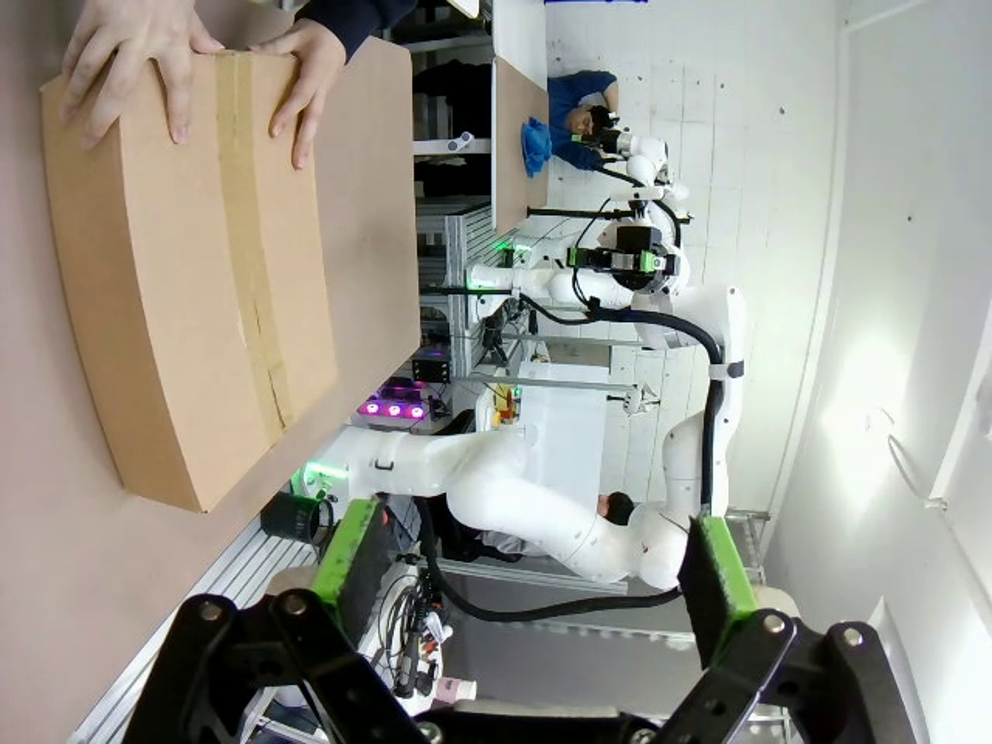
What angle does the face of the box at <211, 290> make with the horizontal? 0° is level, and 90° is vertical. 0 degrees
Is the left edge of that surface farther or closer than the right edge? closer
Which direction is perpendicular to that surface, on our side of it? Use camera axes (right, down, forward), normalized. x=0.97, y=0.08, z=-0.22
